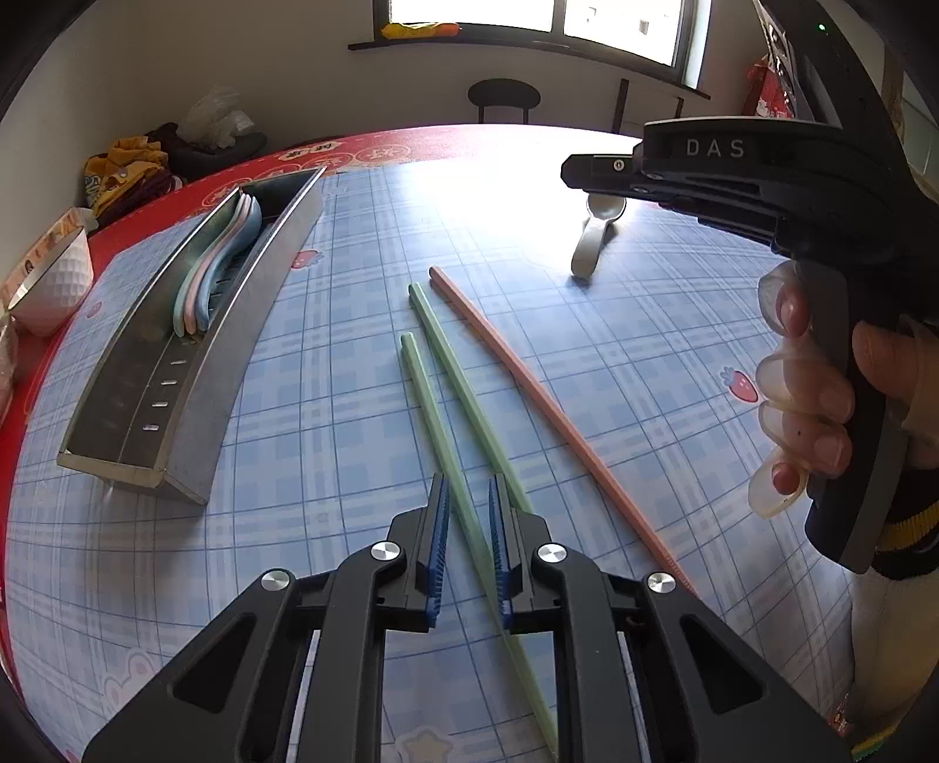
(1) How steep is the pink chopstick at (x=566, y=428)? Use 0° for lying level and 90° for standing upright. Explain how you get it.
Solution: Ends: lower (x=689, y=595); upper (x=430, y=267)
Axis, upper to lower (right, down, forward): x=0.51, y=0.70, z=-0.50
Up: x=0.03, y=-0.61, z=-0.79
Result: 1°
